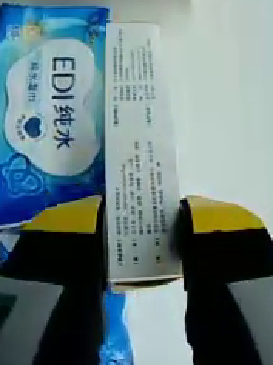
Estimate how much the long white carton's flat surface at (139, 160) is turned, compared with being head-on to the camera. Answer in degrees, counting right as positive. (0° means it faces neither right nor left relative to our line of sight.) 1
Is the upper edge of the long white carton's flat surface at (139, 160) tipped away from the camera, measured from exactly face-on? Yep.
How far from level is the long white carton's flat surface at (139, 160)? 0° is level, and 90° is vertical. 12°.
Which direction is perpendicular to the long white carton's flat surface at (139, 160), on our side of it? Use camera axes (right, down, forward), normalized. [0.01, -0.22, -0.98]
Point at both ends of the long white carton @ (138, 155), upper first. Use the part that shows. (132, 23) and (146, 286)
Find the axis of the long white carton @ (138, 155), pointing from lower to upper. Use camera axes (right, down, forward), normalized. [-0.04, -0.97, 0.22]
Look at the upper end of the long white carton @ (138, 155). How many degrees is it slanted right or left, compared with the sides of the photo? Left by 3°.
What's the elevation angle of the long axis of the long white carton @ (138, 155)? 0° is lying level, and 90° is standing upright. 11°.
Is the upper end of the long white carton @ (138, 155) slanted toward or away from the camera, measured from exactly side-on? Away.
